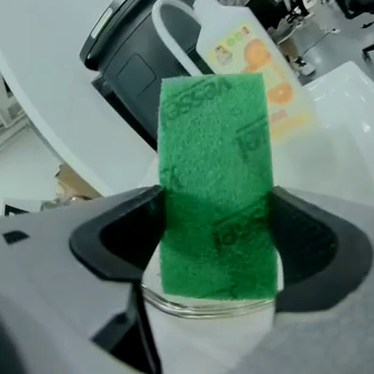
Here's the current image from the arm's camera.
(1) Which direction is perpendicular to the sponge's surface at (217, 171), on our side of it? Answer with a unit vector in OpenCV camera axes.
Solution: x=-0.22, y=0.28, z=-0.93
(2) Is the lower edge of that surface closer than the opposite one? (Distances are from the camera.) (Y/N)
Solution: N
